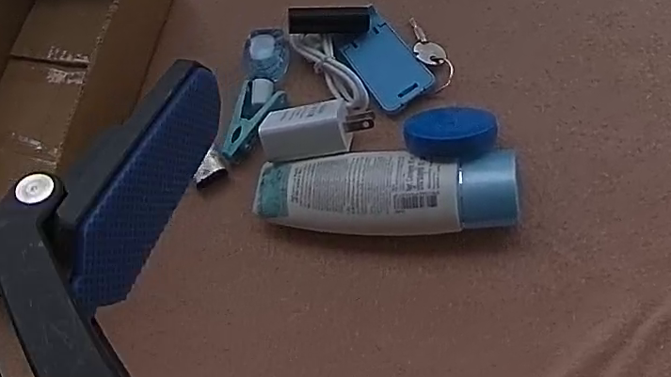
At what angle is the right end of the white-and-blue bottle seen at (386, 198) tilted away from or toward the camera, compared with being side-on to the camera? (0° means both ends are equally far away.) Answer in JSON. {"direction": "toward", "degrees": 18}
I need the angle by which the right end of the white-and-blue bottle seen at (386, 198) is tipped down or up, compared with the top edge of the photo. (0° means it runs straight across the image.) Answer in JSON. {"direction": "none", "degrees": 0}
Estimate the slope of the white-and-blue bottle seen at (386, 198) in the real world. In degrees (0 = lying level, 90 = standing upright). 4 deg
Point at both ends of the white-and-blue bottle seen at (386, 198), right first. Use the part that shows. (520, 193) and (253, 193)
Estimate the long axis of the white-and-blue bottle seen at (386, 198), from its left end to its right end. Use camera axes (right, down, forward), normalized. (0.93, 0.00, -0.38)
